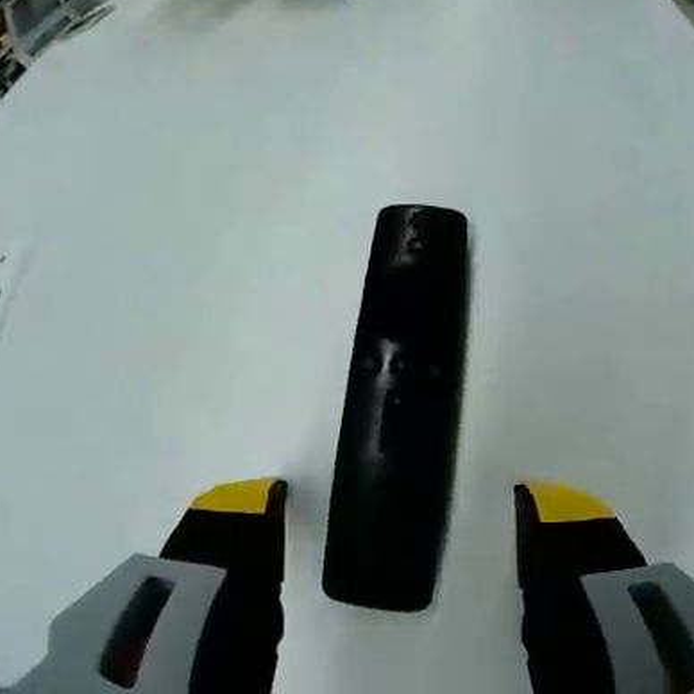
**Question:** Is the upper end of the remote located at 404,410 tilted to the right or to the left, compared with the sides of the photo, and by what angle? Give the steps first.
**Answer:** Ends: upper 426,205; lower 379,609
Result: 7° right.

